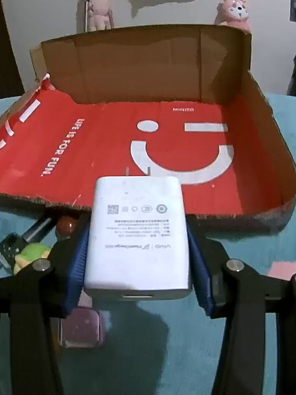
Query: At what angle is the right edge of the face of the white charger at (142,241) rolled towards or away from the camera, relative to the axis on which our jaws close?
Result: 2° towards the camera.
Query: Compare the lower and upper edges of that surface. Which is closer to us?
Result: The lower edge.
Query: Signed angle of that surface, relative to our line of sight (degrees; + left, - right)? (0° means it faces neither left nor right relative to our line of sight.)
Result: 1
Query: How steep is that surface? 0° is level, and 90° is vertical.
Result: 7°.
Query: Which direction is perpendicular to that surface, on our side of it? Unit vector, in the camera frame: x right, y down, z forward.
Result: (0.01, -0.56, -0.83)
